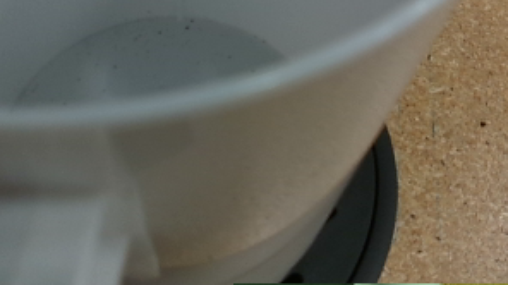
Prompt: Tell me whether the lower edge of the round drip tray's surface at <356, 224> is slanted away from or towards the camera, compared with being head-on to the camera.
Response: towards

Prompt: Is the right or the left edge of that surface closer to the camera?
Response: left

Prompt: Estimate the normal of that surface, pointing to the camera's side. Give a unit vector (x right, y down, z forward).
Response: x=0.09, y=-0.48, z=-0.87

